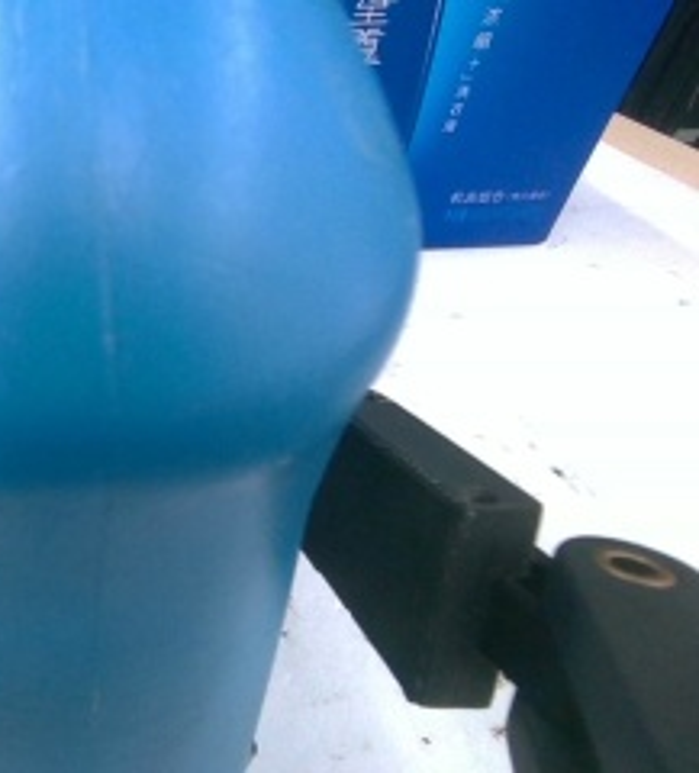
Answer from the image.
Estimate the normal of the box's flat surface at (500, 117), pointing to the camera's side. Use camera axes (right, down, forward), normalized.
x=0.35, y=0.64, z=-0.68
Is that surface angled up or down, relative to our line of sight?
Down
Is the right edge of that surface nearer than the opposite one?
No
